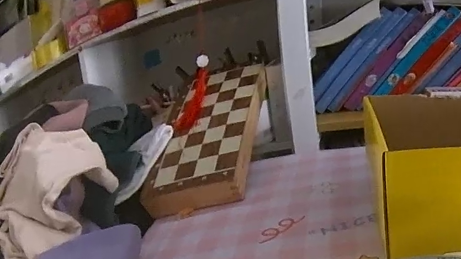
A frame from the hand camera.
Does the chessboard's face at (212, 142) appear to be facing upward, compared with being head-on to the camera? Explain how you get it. Normal (right, down, forward): [-0.31, -0.74, -0.60]
Result: yes
